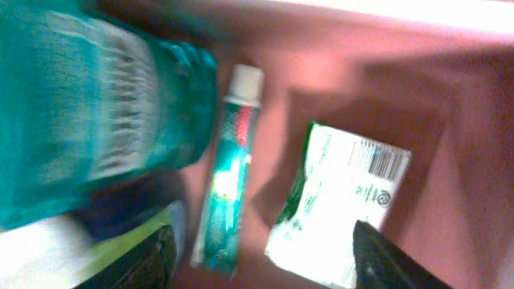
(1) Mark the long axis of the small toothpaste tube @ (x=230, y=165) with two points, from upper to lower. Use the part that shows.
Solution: (x=250, y=66) and (x=209, y=271)
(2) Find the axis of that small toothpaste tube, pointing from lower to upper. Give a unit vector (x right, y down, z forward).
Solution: (0.21, -0.94, -0.27)
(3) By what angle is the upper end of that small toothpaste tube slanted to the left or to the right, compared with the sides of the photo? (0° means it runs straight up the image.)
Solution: To the right by 12°.
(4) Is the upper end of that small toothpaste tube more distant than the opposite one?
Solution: Nope.
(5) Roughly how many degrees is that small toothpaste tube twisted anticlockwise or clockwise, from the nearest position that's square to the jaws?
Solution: Clockwise by 12°.
